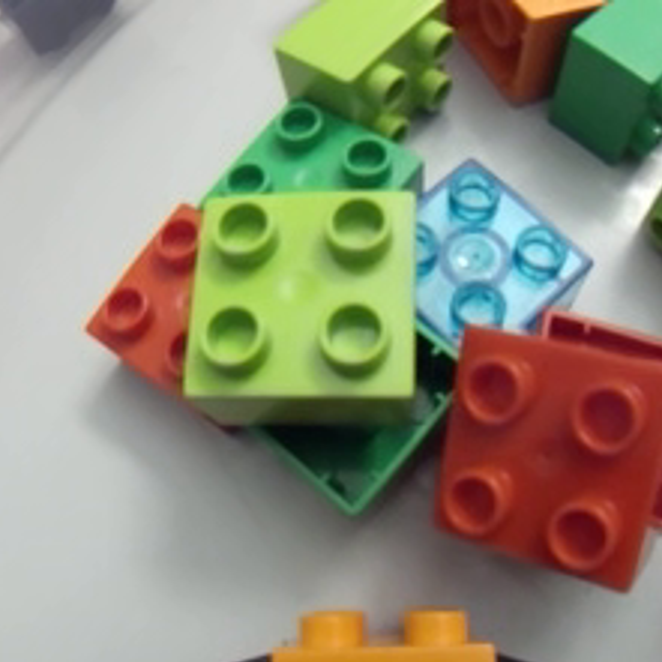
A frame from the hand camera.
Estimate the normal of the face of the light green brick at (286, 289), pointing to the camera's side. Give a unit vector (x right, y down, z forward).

[-0.10, -0.33, -0.94]

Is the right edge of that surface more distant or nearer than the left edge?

Nearer.

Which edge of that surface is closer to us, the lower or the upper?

Lower.

